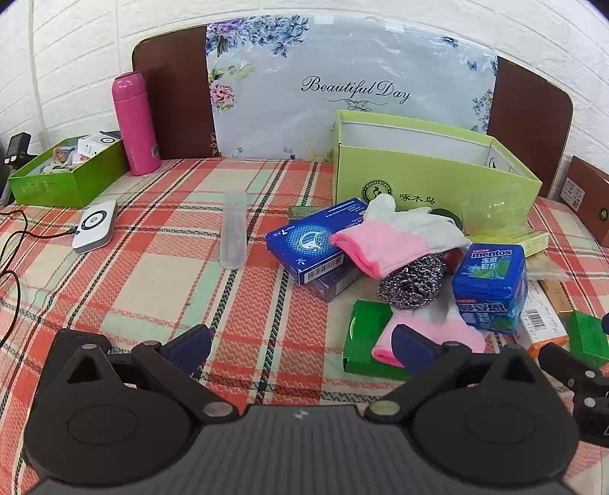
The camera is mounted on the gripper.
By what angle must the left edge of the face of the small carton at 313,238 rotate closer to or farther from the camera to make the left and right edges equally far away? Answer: 0°
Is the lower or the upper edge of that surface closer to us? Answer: the lower edge
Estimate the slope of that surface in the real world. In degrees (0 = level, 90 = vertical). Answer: 3°
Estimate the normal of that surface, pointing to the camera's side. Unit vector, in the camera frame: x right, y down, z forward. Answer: (-0.02, -0.74, -0.67)
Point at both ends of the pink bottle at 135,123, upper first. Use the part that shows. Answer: 125,73 and 148,173
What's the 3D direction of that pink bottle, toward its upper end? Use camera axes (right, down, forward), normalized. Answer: (0.02, -0.74, -0.68)
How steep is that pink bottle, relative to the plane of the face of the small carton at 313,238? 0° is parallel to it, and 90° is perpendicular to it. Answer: 88°
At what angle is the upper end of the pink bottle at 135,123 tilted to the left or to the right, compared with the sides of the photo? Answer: 13° to the left
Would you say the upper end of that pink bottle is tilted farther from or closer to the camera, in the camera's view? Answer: closer to the camera
